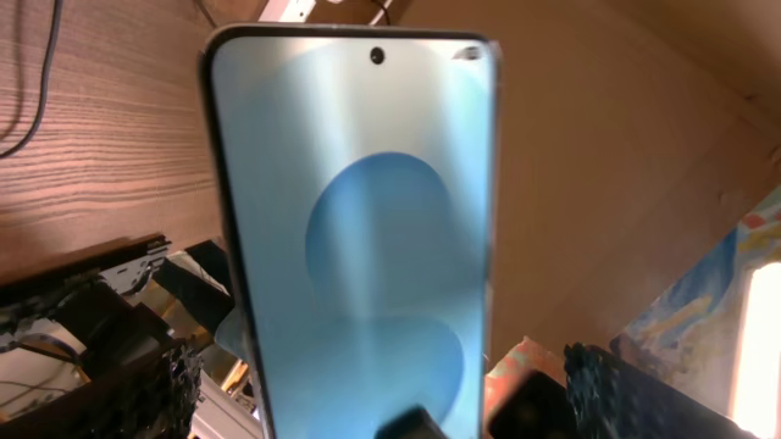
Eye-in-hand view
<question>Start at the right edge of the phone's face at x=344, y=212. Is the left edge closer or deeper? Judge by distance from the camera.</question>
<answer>Closer.</answer>
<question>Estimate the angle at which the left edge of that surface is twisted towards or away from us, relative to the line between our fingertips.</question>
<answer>21 degrees towards.</answer>
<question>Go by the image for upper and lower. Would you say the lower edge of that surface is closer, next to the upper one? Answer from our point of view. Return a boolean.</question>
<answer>False</answer>
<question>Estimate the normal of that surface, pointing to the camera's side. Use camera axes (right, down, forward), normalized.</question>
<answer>[0.36, 0.29, -0.88]</answer>
